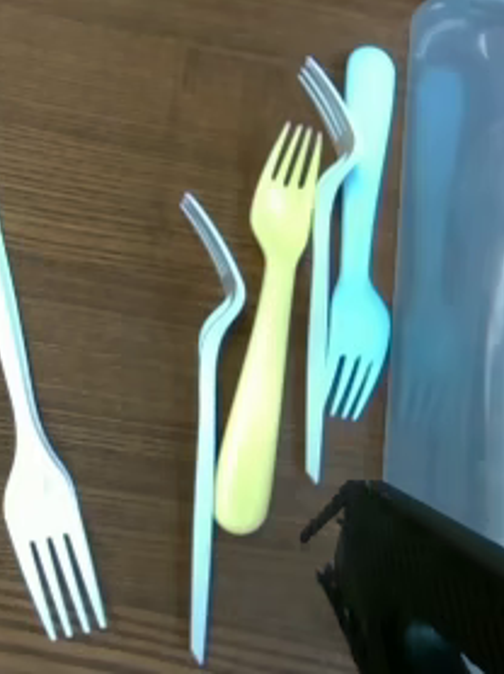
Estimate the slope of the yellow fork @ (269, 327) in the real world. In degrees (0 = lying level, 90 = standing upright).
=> 1 degree
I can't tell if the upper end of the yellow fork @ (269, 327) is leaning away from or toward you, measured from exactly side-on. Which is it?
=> away
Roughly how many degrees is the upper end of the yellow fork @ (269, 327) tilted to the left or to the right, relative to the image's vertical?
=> 8 degrees right
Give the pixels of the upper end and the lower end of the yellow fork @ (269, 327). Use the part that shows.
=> (298, 125) and (238, 534)
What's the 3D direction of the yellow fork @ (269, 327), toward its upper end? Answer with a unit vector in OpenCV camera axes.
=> (0.16, -0.96, 0.22)
